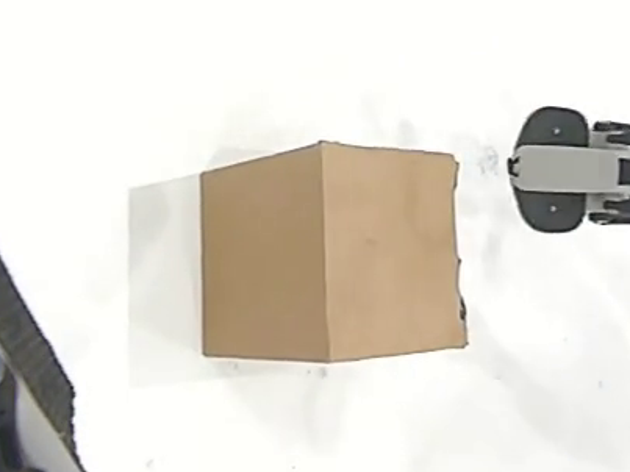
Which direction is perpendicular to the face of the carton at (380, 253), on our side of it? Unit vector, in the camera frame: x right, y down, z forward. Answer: [0.60, -0.04, -0.80]
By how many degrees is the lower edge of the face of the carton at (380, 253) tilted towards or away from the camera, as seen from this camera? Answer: 2° towards the camera
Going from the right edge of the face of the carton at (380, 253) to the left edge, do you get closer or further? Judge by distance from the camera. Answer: Closer
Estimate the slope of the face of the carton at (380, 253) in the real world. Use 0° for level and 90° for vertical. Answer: 4°
